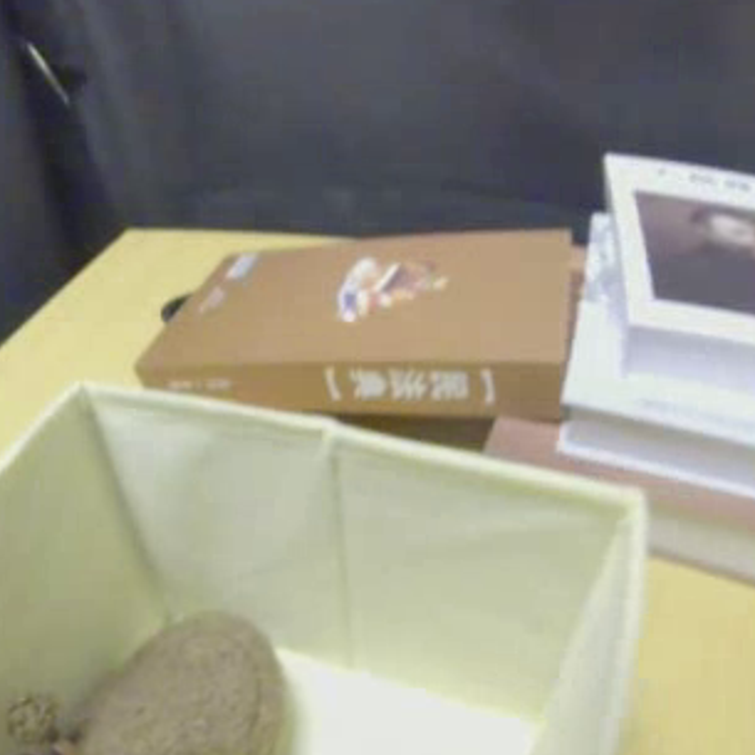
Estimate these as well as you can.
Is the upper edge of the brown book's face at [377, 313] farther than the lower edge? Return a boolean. True
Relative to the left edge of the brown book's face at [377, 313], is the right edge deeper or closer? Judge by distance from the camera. Closer
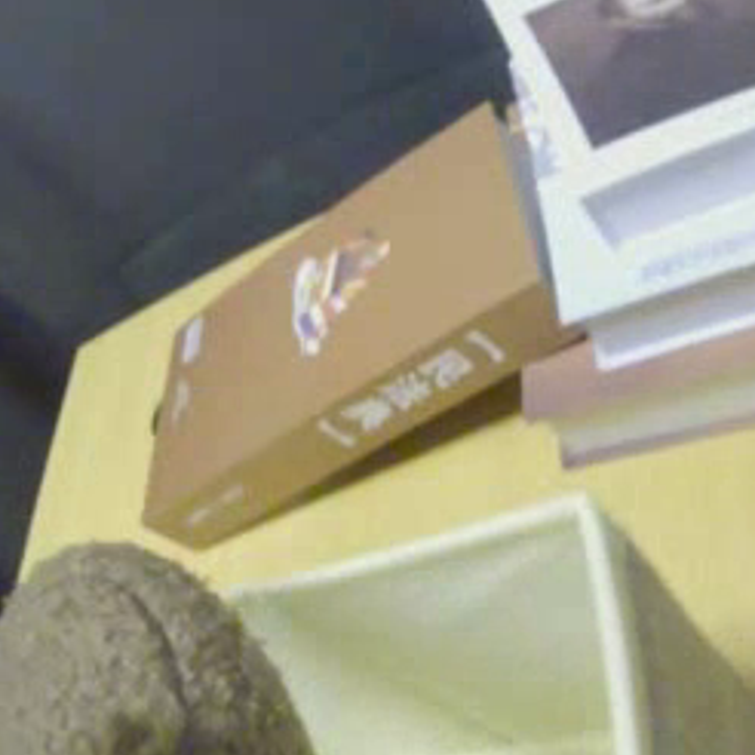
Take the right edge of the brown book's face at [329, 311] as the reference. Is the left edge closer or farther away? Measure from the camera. Farther away
